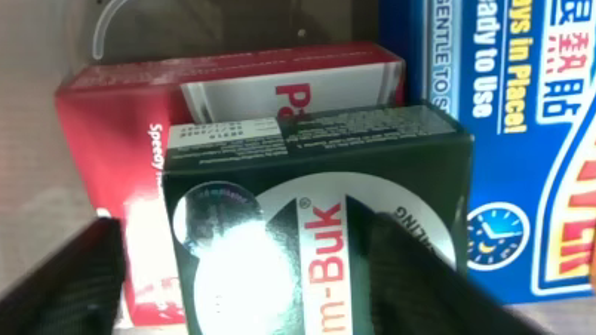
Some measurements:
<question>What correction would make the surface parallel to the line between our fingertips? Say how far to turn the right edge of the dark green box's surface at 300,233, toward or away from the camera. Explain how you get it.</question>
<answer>Normal (right, down, forward): x=0.13, y=0.41, z=-0.90
Line between the fingertips: x=0.99, y=0.00, z=0.13
Result: Turn it toward the camera by 1 degree.</answer>
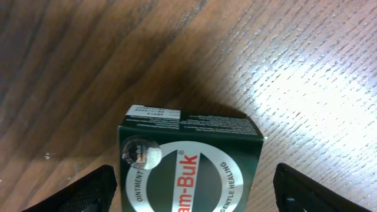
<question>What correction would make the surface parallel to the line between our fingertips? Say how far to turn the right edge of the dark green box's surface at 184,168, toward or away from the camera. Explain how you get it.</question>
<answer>Normal (right, down, forward): x=0.02, y=0.34, z=-0.94
Line between the fingertips: x=1.00, y=0.01, z=-0.01
Result: Turn it toward the camera by 1 degree.</answer>
